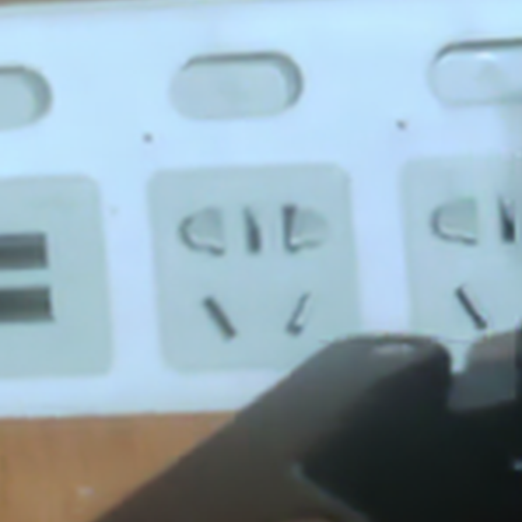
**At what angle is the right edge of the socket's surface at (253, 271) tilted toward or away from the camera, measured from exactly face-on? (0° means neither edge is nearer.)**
toward by 17 degrees

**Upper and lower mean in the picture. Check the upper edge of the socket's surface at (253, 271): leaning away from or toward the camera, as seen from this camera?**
toward

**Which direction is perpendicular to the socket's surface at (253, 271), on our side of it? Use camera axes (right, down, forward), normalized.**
(-0.27, 0.33, -0.90)

